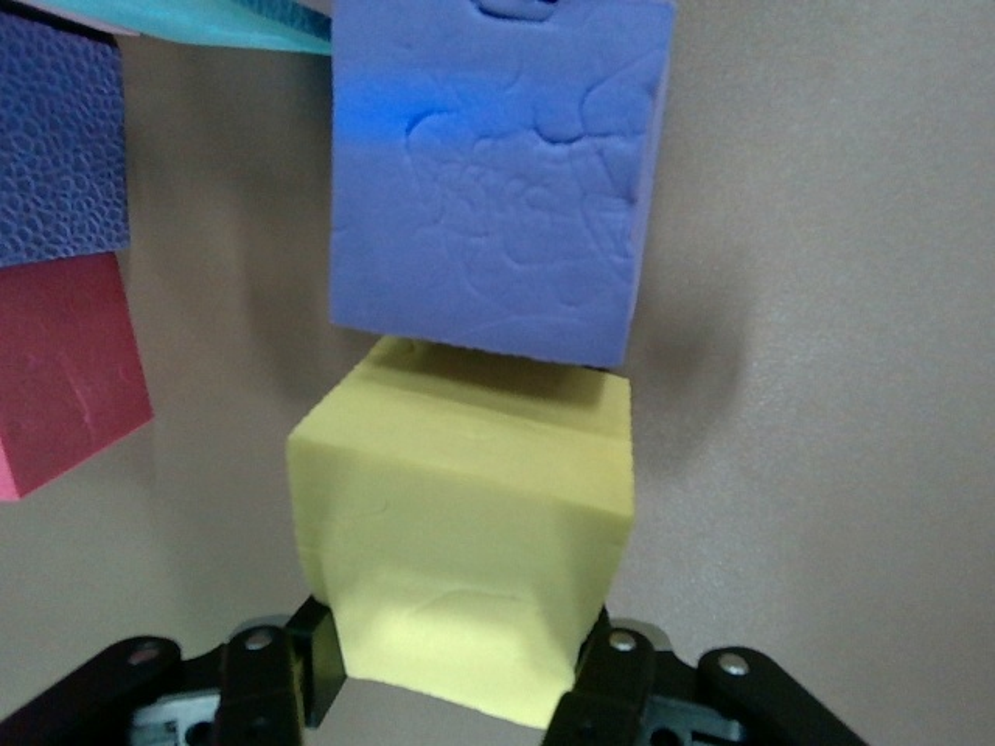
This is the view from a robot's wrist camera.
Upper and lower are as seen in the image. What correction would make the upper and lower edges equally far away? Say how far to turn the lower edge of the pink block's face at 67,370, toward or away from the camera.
Turn it away from the camera by 2°.

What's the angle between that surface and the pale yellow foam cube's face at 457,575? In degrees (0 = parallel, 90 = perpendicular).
82°.

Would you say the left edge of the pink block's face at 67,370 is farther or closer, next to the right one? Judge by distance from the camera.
Closer.

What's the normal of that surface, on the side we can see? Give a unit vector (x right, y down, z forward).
x=1.00, y=-0.02, z=-0.07

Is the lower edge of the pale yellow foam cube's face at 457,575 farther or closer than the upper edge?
Farther.

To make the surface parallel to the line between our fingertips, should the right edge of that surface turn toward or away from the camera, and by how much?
Turn it away from the camera by 11°.

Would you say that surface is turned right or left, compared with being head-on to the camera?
Left.

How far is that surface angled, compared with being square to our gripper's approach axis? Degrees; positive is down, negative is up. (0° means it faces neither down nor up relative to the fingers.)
22

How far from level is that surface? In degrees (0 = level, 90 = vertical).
10°.

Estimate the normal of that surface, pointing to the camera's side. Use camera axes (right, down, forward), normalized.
x=-0.20, y=0.43, z=-0.88

